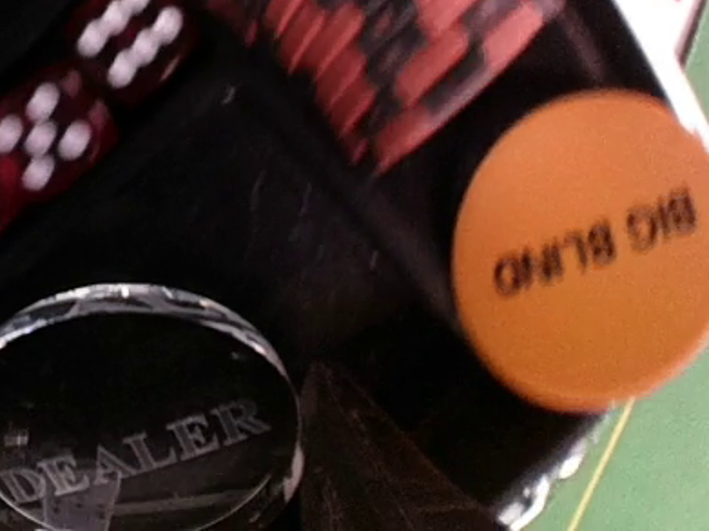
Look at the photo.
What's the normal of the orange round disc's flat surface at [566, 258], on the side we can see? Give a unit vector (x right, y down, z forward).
(-0.42, -0.06, -0.91)
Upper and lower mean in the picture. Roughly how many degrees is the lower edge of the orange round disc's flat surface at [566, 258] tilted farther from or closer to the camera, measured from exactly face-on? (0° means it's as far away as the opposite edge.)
Closer by 3°.
